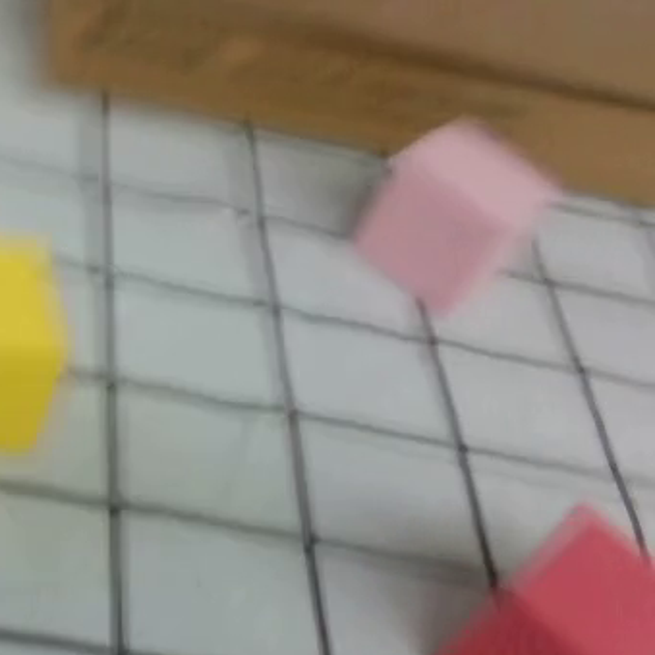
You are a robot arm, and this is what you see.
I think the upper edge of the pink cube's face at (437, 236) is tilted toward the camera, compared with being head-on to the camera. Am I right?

Yes

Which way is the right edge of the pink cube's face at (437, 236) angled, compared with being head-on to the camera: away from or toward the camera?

Toward

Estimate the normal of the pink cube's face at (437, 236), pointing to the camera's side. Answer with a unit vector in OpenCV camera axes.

x=-0.52, y=0.35, z=-0.78

